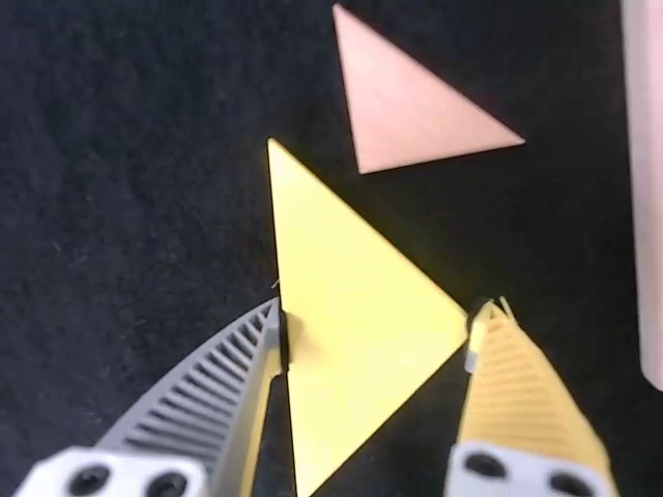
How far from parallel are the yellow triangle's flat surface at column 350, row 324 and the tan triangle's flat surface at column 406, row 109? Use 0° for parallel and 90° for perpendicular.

3°

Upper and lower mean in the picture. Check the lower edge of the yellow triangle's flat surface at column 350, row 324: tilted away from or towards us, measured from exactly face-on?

Away from us

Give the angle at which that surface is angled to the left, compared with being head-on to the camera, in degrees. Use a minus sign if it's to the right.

3

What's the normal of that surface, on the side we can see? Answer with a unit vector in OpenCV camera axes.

(-0.08, 0.31, -0.95)

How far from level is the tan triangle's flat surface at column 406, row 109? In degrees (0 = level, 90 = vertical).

2°

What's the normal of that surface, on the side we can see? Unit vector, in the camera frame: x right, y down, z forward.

(-0.04, 0.29, -0.96)

